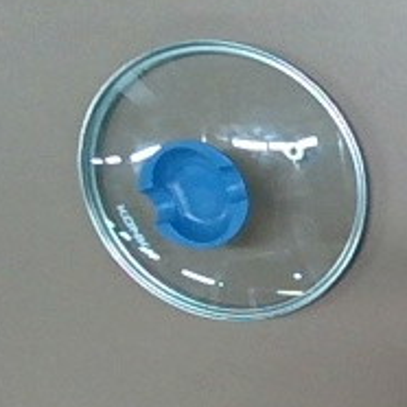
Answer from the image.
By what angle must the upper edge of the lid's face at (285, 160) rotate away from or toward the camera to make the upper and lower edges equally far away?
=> turn it away from the camera by 7 deg
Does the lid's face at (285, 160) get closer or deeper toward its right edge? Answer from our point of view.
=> closer
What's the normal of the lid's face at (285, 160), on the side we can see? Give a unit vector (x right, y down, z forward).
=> (-0.38, 0.17, -0.91)
